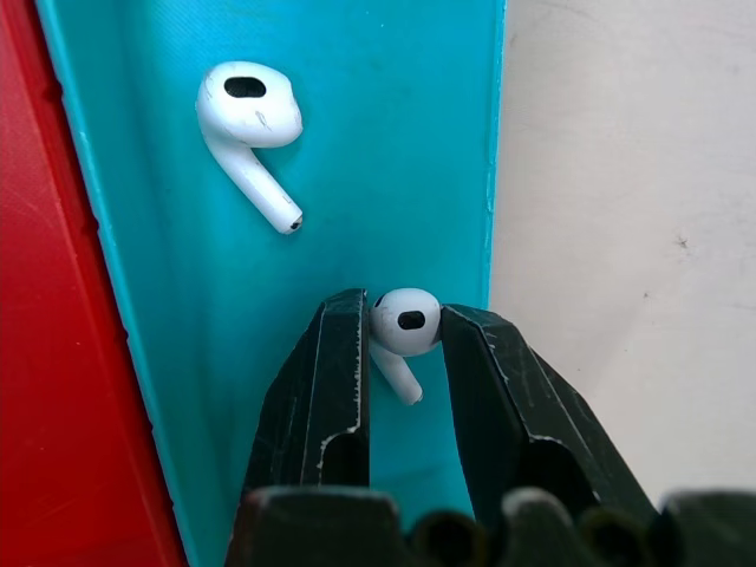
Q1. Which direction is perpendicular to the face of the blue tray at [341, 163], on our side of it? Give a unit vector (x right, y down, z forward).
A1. [0.31, 0.33, -0.89]

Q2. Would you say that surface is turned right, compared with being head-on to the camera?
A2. Yes.

